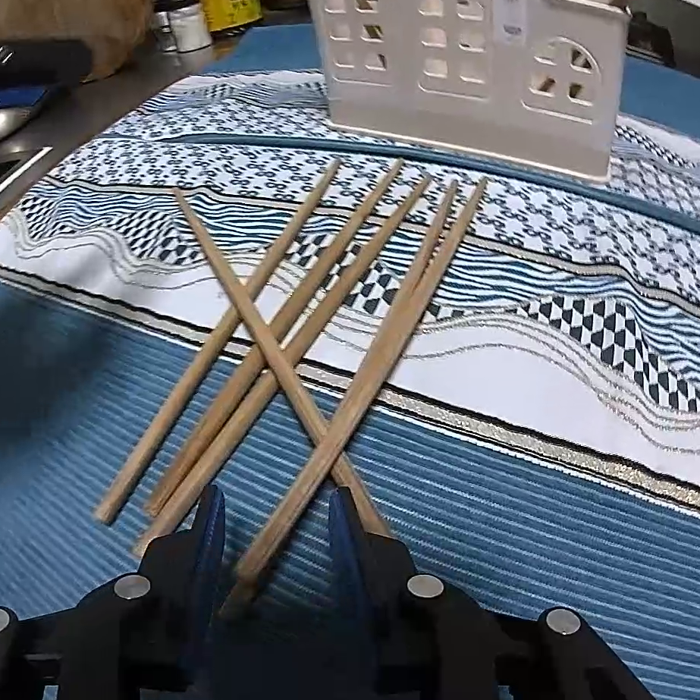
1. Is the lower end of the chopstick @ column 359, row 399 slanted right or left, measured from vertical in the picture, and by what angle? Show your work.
Ends: lower column 219, row 611; upper column 484, row 178
Result: 32° left.
